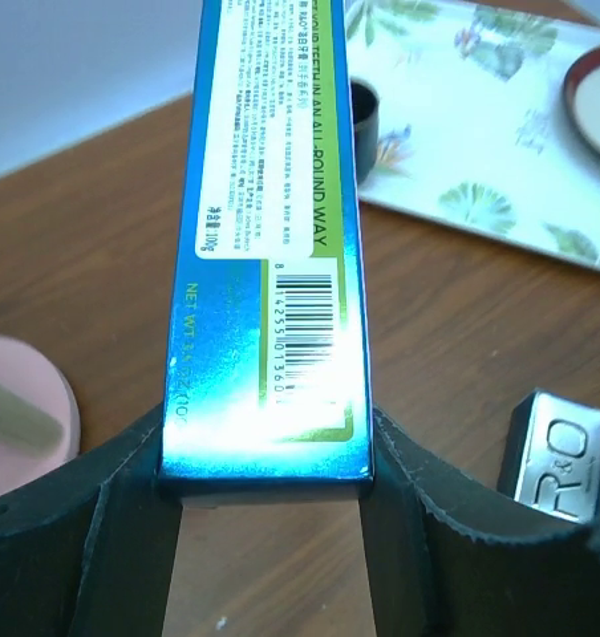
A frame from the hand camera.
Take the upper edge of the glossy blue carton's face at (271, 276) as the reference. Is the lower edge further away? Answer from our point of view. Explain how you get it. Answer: Normal (right, down, forward): x=0.03, y=-0.40, z=-0.92
Result: no
